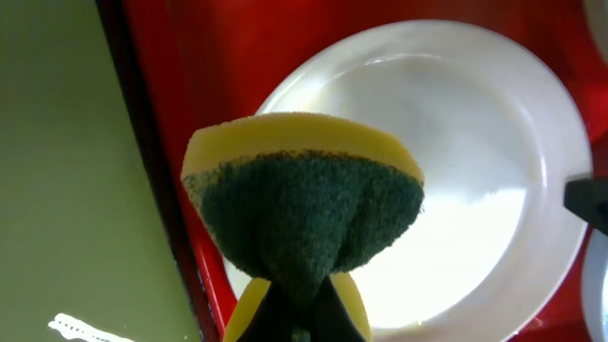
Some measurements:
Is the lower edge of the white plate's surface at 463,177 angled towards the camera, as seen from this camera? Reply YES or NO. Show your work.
Normal (right, down, forward): (0.06, 0.24, -0.97)
Result: NO
